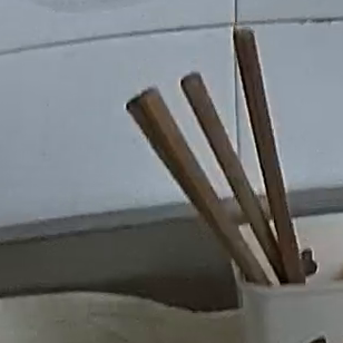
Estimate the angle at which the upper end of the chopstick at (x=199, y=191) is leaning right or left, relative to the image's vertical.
33 degrees left
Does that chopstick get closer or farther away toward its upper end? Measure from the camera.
Closer
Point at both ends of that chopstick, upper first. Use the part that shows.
(x=138, y=94) and (x=262, y=287)
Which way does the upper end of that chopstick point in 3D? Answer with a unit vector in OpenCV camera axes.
x=-0.48, y=-0.70, z=-0.53
